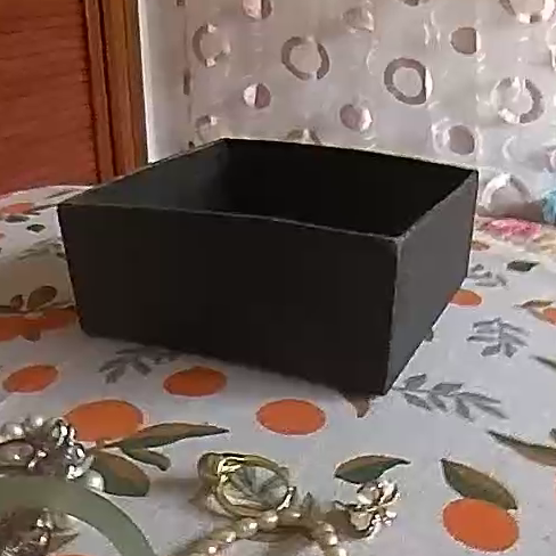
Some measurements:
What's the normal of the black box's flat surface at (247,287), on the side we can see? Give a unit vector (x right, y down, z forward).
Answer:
(-0.42, 0.34, -0.84)
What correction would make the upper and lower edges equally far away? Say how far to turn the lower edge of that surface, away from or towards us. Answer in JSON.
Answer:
{"turn": "towards", "degrees": 24}
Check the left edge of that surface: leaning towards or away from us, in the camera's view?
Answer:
away
